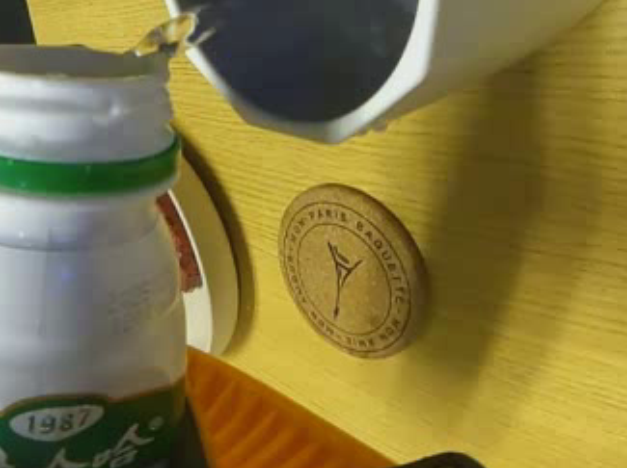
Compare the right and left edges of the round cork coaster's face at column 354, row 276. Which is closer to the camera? The right edge.
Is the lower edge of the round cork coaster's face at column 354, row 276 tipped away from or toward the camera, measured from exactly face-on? Away from the camera.
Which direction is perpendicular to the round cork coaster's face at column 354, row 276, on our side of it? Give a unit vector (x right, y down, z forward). x=-0.74, y=0.33, z=-0.59
